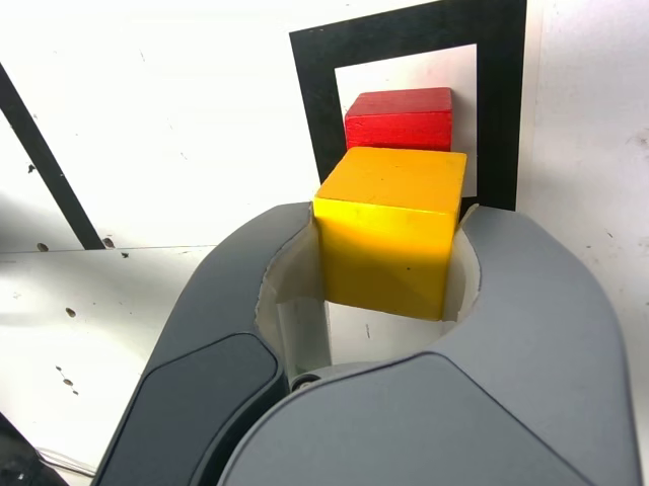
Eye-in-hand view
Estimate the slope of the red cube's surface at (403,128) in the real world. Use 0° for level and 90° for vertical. 4°
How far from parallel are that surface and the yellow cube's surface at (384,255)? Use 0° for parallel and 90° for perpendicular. 5°
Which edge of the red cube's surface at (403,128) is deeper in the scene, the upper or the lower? the lower edge
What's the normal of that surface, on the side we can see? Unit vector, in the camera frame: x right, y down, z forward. (-0.26, 0.47, -0.84)
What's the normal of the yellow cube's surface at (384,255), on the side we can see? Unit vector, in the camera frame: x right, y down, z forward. (-0.34, 0.43, -0.84)
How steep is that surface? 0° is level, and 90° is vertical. 9°
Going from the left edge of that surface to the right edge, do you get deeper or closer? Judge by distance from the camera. closer
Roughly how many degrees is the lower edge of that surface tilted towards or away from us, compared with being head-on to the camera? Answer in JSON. {"direction": "away", "degrees": 28}
